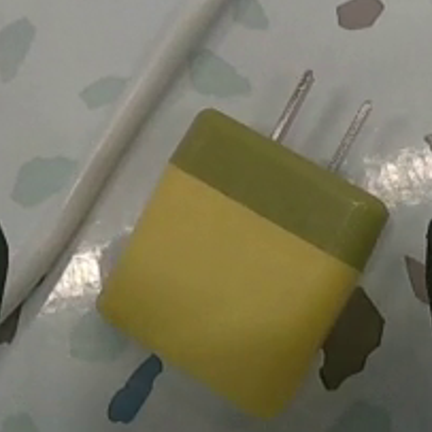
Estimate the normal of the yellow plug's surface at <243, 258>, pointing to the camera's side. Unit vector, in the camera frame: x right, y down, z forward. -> x=-0.25, y=-0.03, z=-0.97
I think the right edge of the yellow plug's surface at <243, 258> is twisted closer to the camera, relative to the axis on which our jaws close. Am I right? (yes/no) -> Yes
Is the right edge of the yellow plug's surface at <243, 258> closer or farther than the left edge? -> Closer
